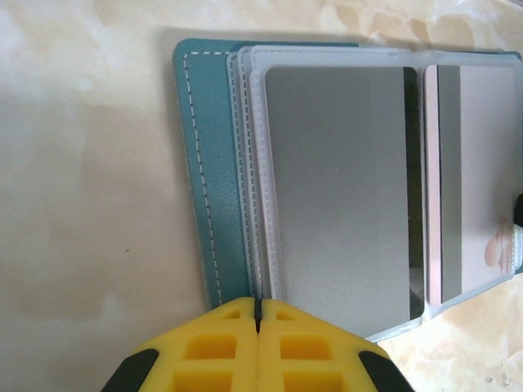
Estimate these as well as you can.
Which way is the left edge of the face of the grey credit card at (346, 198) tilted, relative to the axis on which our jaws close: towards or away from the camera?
towards
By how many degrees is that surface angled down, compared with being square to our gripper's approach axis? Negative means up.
-21
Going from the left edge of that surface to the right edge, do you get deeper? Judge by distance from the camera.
yes
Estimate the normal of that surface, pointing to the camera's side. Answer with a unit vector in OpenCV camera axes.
[0.40, 0.08, -0.91]
